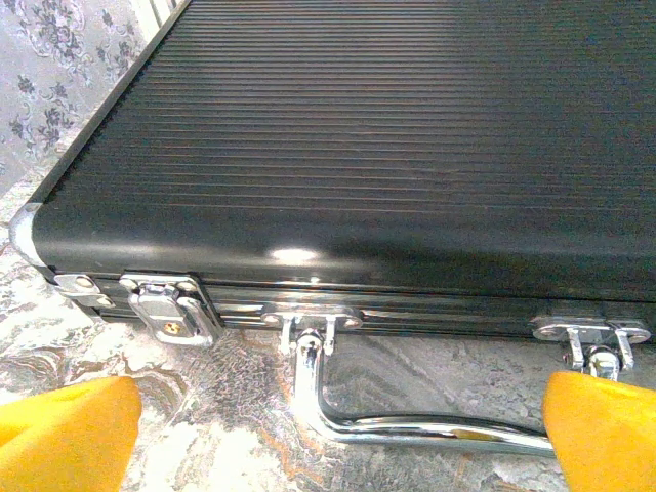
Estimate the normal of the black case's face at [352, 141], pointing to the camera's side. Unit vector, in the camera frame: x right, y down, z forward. [-0.07, -0.61, -0.79]
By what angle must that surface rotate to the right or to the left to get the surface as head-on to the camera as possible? Turn it to the right by 2 deg
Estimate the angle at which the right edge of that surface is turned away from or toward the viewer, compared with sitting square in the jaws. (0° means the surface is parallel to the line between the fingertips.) Toward the viewer by 2 deg
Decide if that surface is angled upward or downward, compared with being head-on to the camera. Upward
